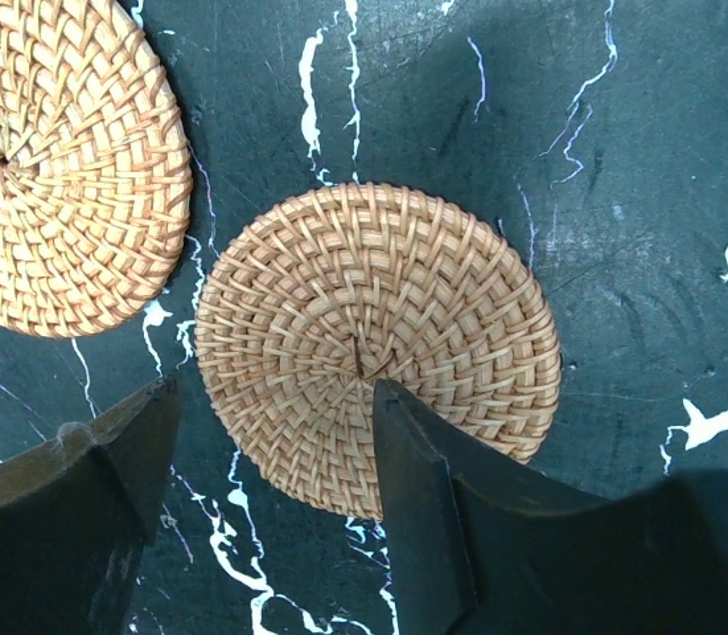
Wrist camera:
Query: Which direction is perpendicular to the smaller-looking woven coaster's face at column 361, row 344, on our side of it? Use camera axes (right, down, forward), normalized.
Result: (-0.14, 0.39, -0.91)
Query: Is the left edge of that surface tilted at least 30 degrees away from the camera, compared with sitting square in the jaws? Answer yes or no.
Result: No
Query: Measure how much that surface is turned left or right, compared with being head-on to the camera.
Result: 10 degrees left
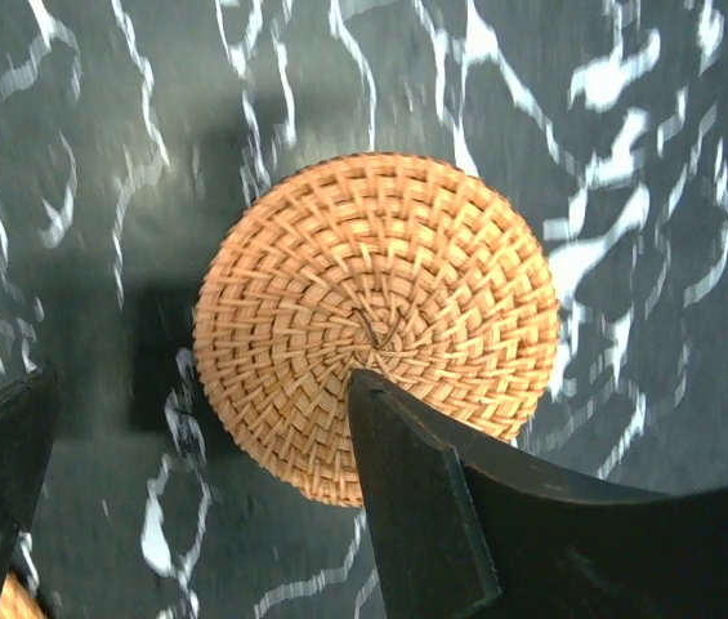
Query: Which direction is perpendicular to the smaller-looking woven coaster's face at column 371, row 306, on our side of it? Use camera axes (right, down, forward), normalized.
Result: (0.12, 0.24, -0.96)
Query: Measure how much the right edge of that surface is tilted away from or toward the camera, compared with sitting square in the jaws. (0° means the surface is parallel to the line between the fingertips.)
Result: 7 degrees toward the camera
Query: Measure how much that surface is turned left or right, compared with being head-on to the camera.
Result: 8 degrees right
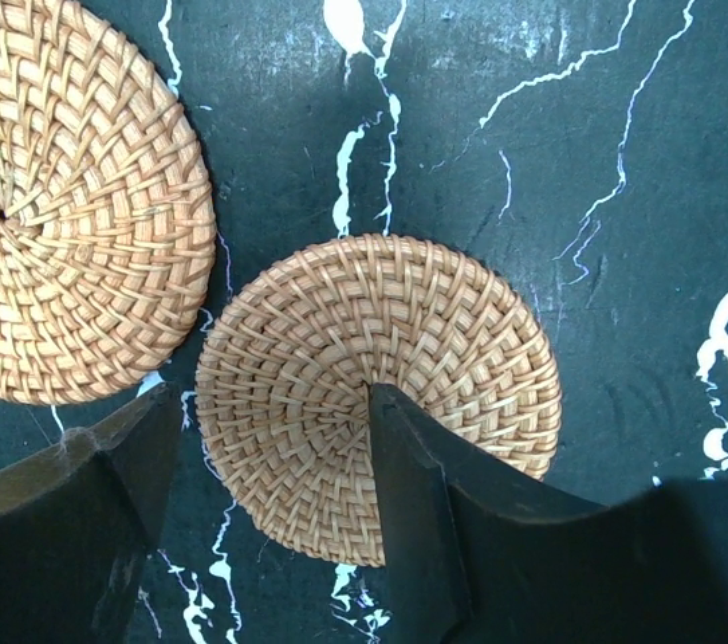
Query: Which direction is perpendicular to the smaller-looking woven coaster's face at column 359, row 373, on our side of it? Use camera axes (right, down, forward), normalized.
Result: (-0.02, 0.34, -0.94)
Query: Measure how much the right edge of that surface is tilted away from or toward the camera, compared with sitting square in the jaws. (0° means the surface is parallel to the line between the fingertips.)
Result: 8 degrees toward the camera
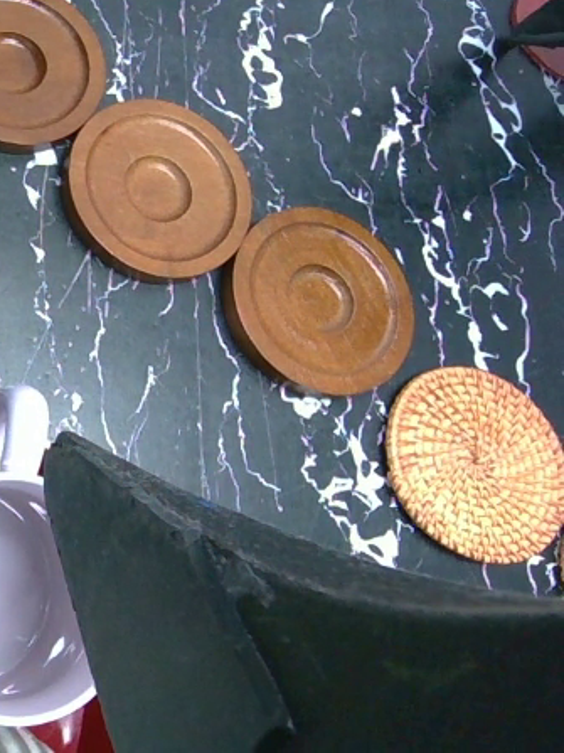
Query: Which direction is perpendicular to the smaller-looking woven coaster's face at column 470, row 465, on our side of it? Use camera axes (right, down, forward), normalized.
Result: (0.61, -0.21, -0.76)
